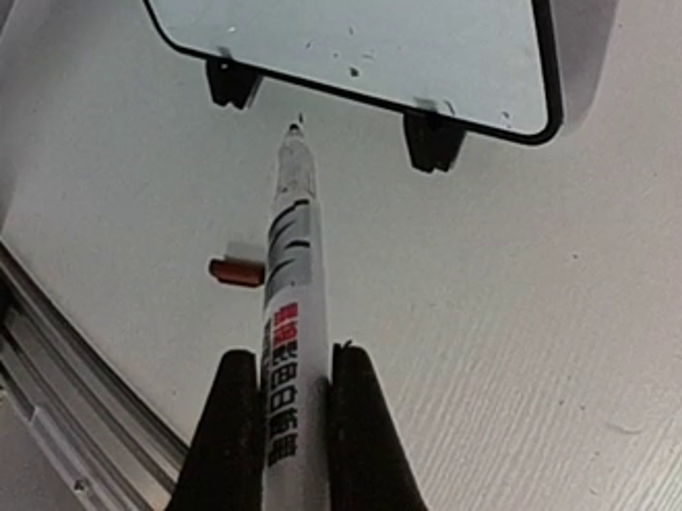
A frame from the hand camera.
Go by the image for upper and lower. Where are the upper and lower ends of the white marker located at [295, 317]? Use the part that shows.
[300, 125] and [291, 510]

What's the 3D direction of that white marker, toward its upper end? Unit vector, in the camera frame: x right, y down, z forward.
x=-0.04, y=-0.61, z=0.79

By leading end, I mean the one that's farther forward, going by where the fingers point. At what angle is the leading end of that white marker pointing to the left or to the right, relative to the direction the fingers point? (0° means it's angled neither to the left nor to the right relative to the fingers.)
1 degree to the right

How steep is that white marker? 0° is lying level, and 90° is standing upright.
33 degrees

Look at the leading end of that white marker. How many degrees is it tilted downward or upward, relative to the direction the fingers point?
8 degrees downward

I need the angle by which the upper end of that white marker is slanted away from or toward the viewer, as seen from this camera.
52 degrees away from the viewer

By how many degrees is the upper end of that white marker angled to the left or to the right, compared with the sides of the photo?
1 degree to the right

